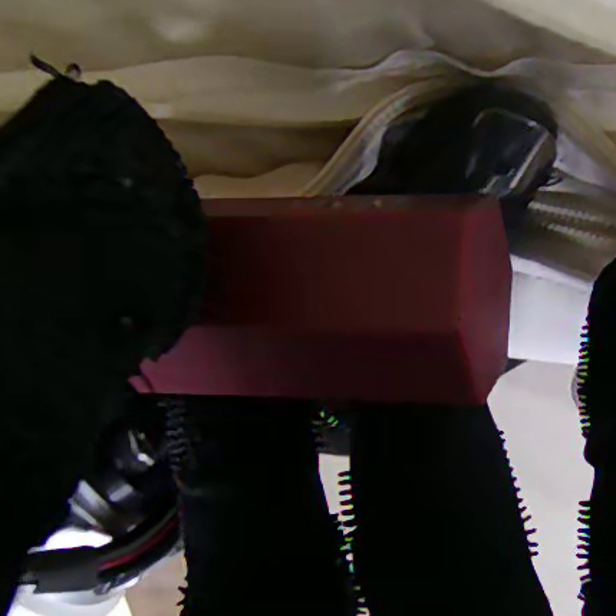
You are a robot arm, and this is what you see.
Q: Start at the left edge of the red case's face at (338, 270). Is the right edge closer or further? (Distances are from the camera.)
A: Closer.
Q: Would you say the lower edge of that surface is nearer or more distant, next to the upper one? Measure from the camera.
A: Nearer.
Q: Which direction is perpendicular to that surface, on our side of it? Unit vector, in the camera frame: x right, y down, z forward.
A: [-0.35, -0.14, -0.93]
